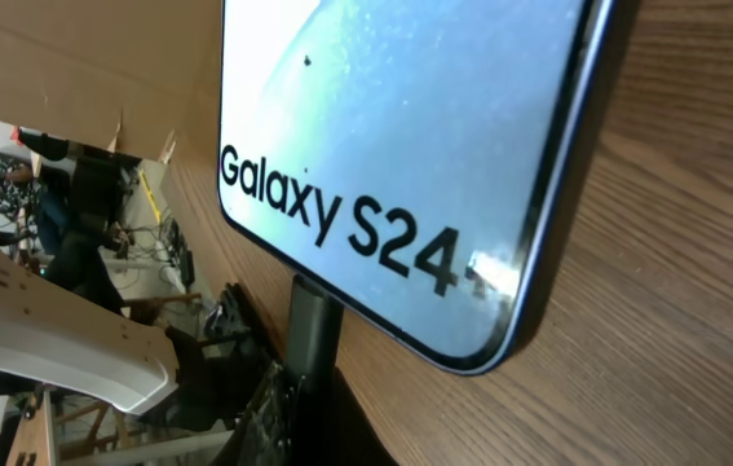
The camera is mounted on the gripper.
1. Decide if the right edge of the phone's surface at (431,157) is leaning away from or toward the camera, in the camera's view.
toward
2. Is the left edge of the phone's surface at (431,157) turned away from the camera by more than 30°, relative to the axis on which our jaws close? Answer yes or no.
yes
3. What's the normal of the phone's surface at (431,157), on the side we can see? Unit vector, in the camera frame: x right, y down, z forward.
(-0.67, 0.05, -0.74)
